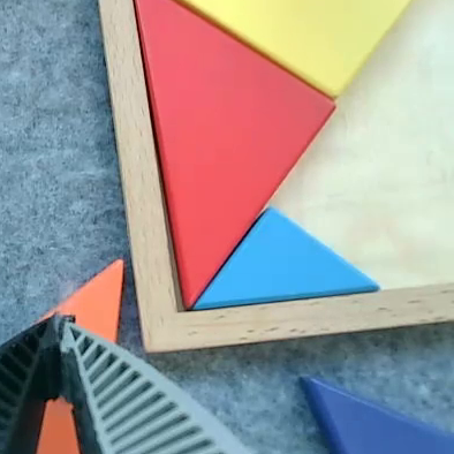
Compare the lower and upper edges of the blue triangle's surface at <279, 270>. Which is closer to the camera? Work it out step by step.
Normal (right, down, forward): x=0.21, y=-0.22, z=-0.95
Result: Lower

